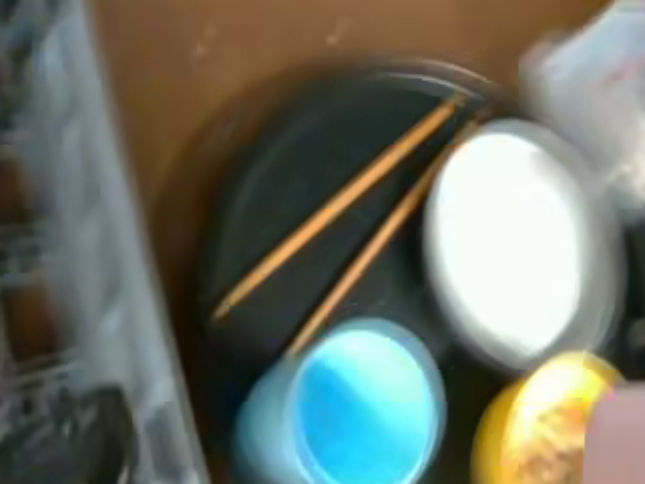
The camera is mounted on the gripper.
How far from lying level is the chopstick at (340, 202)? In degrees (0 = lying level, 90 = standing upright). 0°
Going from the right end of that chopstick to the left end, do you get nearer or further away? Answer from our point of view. nearer
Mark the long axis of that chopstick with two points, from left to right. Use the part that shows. (210, 316) and (461, 95)
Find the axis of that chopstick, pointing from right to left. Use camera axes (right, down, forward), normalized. (-0.62, 0.58, -0.52)
